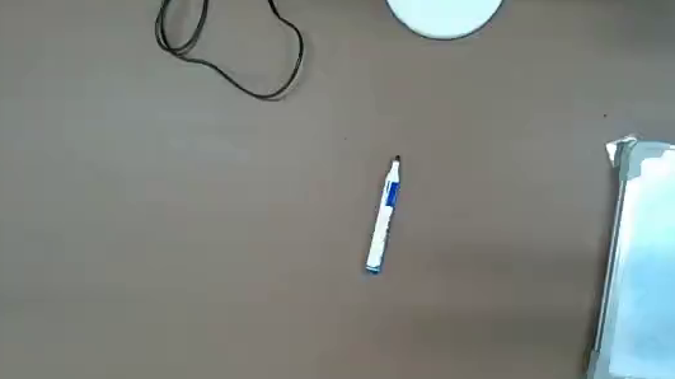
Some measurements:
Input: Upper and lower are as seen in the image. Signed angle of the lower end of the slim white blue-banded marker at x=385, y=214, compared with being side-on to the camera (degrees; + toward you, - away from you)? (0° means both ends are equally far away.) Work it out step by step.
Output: Ends: lower x=371, y=272; upper x=398, y=155
Axis, upper to lower (right, down, forward): (-0.22, 0.98, 0.01)
Result: -2
